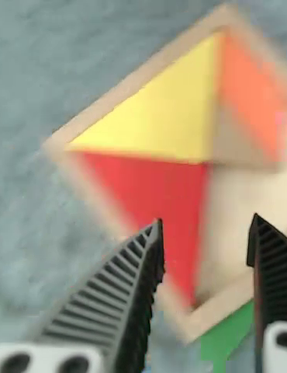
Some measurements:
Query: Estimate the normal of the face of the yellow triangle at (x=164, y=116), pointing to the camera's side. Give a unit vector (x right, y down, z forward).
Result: [-0.24, -0.15, -0.96]
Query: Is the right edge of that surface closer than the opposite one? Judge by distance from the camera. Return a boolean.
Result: true
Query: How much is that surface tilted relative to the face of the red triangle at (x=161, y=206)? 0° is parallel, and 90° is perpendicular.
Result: 2°
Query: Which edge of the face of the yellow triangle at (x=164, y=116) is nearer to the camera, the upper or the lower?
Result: lower
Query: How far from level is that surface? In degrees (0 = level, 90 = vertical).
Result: 2°
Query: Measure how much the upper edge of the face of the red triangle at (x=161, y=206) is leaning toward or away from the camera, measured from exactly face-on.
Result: 4° away
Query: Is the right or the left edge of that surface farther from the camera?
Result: left
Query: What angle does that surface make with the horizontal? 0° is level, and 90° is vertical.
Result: 1°
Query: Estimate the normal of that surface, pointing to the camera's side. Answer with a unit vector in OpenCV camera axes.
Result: [-0.25, -0.12, -0.96]
